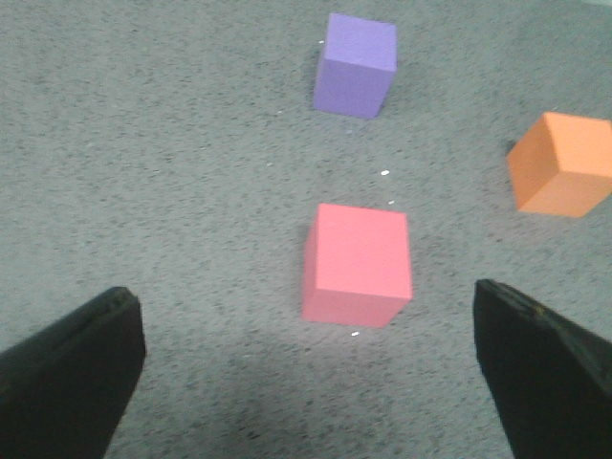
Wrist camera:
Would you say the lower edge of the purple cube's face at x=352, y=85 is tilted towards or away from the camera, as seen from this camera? away
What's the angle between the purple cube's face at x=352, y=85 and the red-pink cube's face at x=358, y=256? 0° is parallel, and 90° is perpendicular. 90 degrees
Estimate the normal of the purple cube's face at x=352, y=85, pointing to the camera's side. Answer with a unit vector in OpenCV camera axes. [-0.09, 0.87, -0.48]
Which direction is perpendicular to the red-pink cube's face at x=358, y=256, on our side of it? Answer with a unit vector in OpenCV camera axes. [0.14, -0.47, -0.87]
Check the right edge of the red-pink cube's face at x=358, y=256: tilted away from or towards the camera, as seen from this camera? away
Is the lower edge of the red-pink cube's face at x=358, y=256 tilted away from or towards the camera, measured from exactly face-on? towards
